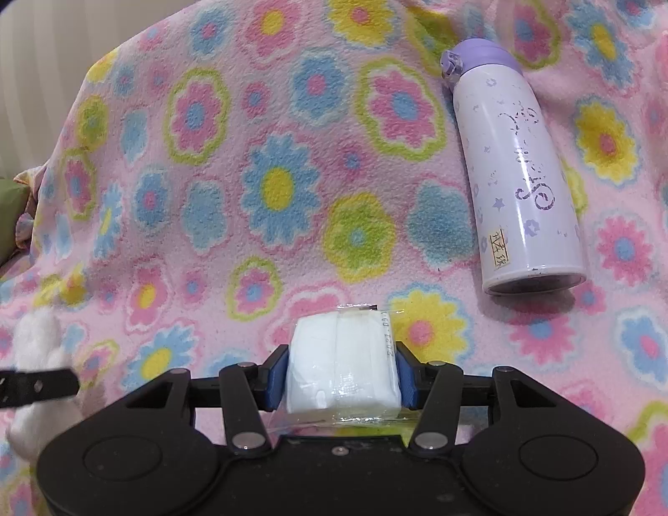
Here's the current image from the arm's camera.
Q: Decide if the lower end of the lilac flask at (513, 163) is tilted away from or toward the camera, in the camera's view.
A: Toward the camera.
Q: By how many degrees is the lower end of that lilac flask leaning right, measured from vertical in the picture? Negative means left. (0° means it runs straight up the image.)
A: 15
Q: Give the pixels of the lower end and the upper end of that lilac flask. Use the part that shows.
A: (536, 294) and (467, 39)
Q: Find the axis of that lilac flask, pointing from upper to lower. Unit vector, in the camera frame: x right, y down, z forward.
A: x=-0.03, y=0.95, z=-0.30
